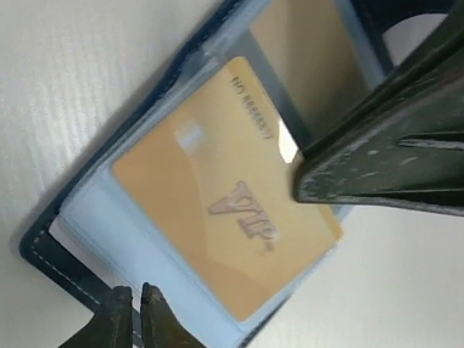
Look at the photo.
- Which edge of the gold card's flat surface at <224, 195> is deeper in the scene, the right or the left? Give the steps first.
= Normal (right, down, forward): (0.54, 0.18, -0.82)
Result: Right
